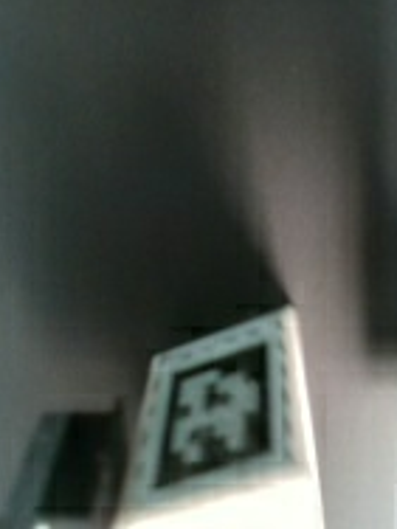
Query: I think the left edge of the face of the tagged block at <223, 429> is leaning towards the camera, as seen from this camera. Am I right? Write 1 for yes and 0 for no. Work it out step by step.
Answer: Normal (right, down, forward): x=-0.33, y=-0.89, z=-0.33
Result: 0
